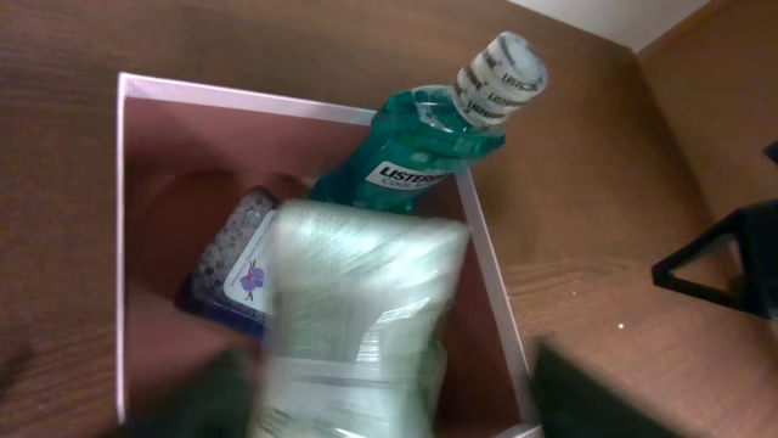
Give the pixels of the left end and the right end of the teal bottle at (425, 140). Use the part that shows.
(322, 213) and (540, 60)
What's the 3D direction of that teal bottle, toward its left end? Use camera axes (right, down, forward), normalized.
(-0.64, 0.36, 0.68)
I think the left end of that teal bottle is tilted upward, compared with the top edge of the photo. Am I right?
No
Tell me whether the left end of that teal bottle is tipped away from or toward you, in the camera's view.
Away
